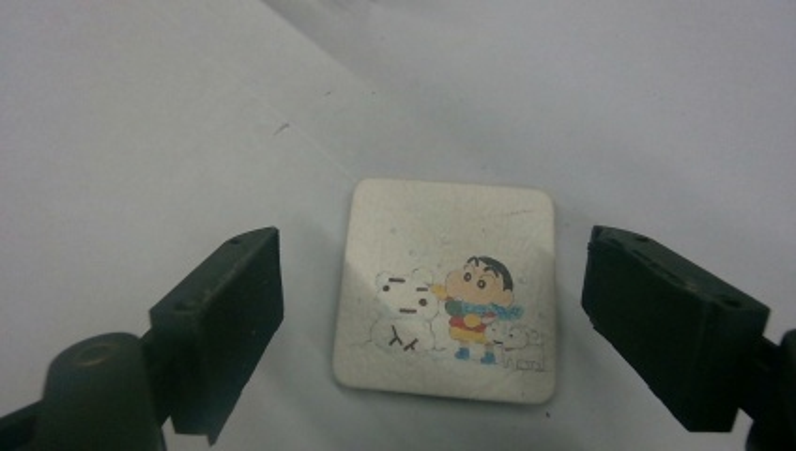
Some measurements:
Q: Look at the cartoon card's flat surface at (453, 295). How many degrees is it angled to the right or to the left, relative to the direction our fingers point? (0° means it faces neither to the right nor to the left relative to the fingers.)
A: left by 3 deg
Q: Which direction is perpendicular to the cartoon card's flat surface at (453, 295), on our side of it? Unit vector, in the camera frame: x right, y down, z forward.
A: (-0.03, -0.28, -0.96)
